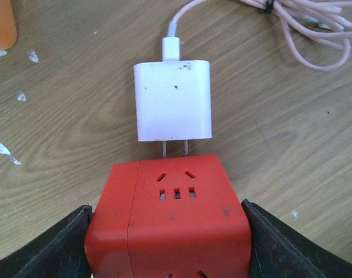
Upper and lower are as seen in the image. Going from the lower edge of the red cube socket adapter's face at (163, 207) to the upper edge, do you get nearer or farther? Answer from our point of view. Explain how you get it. Normal (right, down, forward): x=-0.06, y=-0.93, z=-0.37
Result: Farther
